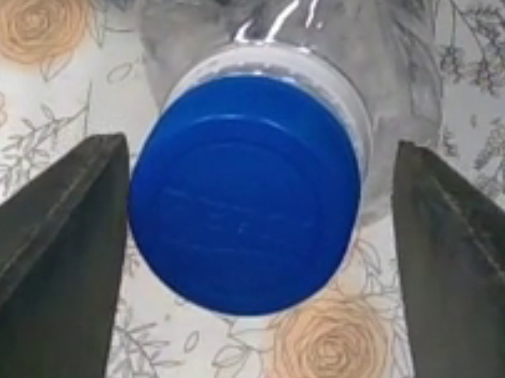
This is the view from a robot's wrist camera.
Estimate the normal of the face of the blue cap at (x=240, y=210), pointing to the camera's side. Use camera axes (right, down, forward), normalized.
(-0.14, 0.38, -0.91)
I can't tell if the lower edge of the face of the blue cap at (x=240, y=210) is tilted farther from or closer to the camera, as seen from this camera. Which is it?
farther from the camera
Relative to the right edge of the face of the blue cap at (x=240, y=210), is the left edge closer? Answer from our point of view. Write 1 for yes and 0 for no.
0
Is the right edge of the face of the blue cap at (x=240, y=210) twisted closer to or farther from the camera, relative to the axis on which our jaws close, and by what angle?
7 degrees closer to the camera
